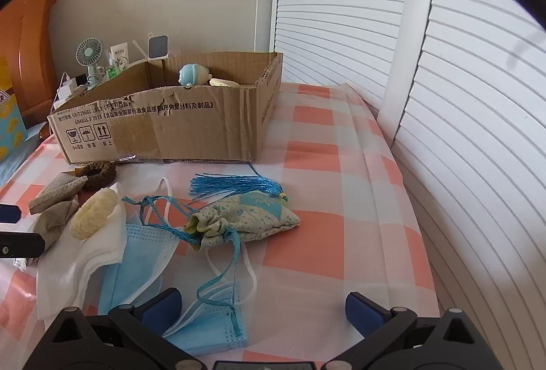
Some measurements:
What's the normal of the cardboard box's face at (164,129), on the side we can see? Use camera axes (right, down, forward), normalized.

(-0.08, 0.62, -0.78)

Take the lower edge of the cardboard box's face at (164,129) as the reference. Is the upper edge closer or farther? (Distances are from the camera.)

closer

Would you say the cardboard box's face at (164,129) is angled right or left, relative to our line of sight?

left

